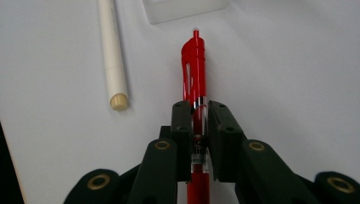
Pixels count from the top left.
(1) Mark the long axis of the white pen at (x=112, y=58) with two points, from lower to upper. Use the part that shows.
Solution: (x=119, y=110) and (x=105, y=0)
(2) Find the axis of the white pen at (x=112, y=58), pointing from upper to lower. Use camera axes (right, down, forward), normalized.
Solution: [0.24, 0.91, -0.33]
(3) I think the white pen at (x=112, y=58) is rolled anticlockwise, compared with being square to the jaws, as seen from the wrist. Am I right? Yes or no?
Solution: yes
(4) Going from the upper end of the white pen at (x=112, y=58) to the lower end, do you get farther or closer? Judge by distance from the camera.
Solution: closer
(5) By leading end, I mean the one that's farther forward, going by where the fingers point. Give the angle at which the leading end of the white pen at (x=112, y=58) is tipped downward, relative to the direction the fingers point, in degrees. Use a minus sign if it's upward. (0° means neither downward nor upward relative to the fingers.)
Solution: -52
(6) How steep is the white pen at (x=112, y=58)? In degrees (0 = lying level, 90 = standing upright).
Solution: 0°
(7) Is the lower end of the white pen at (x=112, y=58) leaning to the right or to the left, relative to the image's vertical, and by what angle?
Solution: right by 7°
